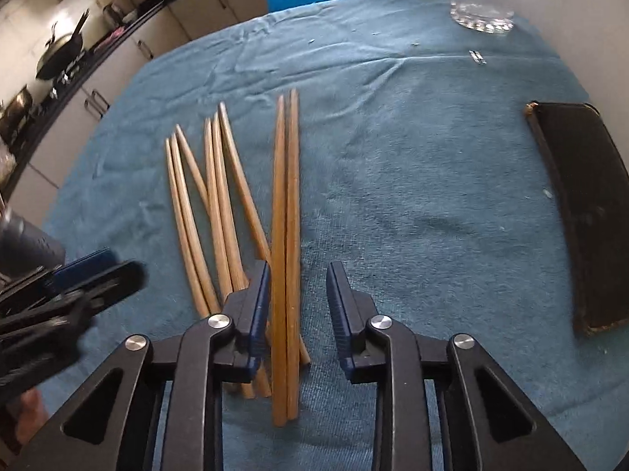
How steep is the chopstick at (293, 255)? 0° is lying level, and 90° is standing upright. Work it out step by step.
Ends: lower (293, 419); upper (293, 88)
Axis, upper to lower (right, down, forward): x=0.04, y=0.90, z=-0.44
Up: x=-0.27, y=-0.39, z=-0.88
Result: 2°
